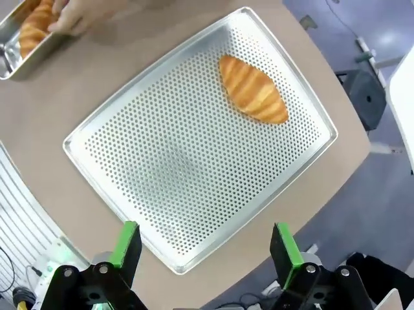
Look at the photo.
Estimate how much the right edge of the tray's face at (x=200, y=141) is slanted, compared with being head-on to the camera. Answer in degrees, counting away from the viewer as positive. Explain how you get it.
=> Normal (right, down, forward): x=0.16, y=0.07, z=-0.98
Result: 8
